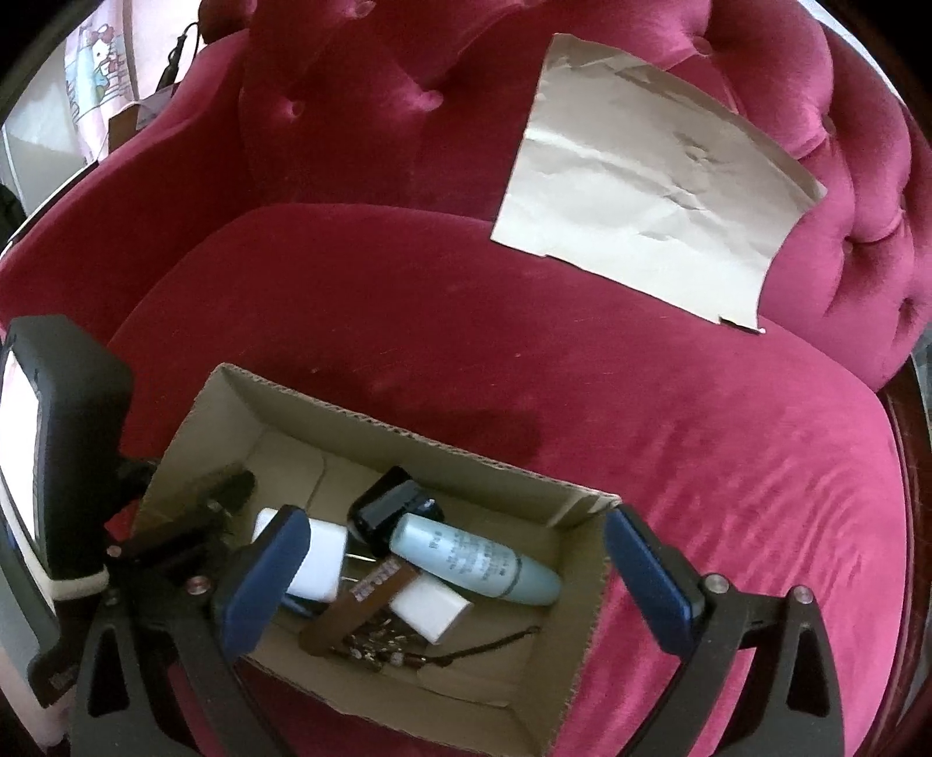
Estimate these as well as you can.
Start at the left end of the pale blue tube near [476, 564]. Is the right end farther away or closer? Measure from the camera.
Farther away.

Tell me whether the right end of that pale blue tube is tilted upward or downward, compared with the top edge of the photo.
Downward.

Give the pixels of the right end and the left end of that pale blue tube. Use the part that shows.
[559, 593] and [394, 528]

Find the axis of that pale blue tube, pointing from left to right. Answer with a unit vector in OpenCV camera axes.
(0.86, 0.50, 0.15)

